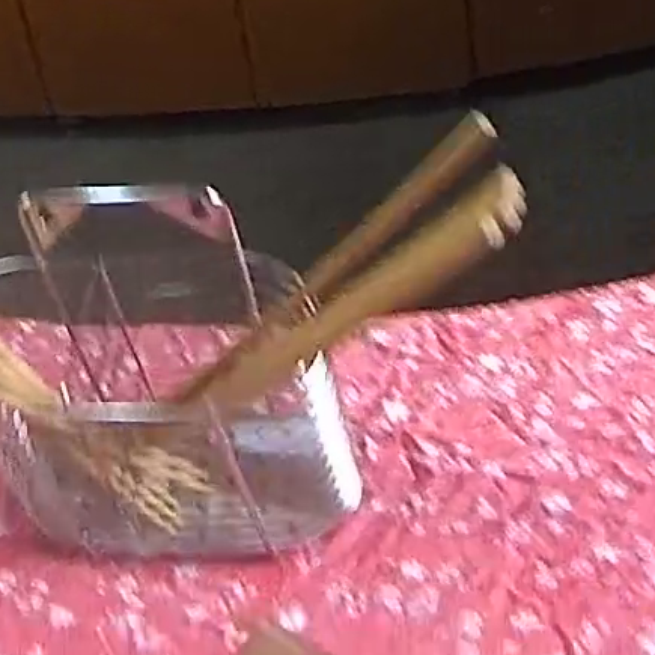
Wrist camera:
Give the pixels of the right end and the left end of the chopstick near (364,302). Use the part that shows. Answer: (528,192) and (193,397)
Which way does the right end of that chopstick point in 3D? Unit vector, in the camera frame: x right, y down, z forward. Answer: x=0.57, y=-0.37, z=-0.73
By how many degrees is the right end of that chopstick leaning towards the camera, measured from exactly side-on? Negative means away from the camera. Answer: 47
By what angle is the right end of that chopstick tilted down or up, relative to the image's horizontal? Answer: 32° up
